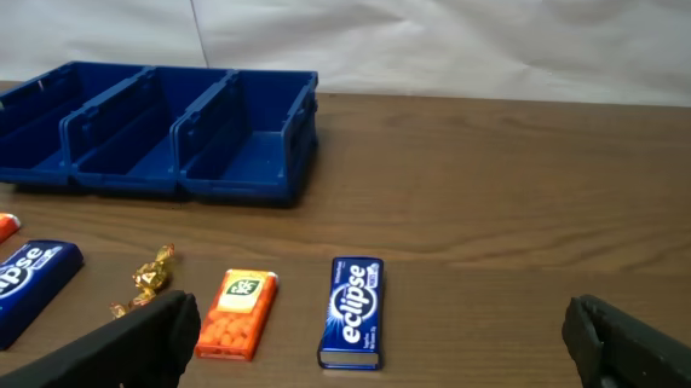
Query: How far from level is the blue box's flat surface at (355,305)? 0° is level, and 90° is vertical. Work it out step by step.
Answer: Normal (right, down, forward): [-0.03, -0.78, -0.63]
Up: [-0.03, -0.80, -0.60]
Result: 1 degree.
